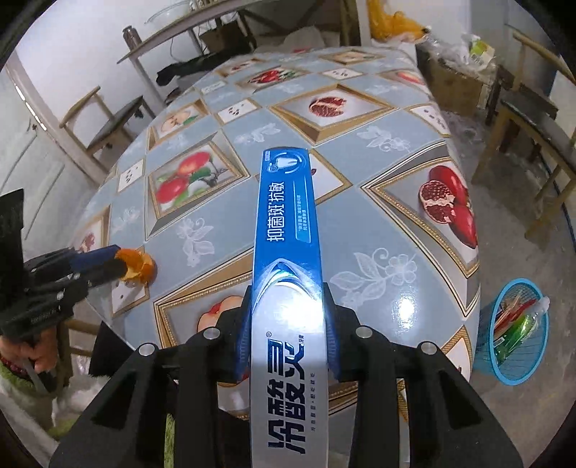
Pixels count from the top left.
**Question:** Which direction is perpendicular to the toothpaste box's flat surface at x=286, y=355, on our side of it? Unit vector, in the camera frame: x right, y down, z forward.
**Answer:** [-0.02, -0.61, -0.79]

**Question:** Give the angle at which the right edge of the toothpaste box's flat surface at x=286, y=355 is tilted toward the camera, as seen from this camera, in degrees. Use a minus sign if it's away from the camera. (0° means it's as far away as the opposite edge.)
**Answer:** 2

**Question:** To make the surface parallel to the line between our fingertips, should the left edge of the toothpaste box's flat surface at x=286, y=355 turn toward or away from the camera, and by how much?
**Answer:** turn it toward the camera by 2°

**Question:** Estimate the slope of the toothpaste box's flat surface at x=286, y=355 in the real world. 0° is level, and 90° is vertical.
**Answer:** 13°

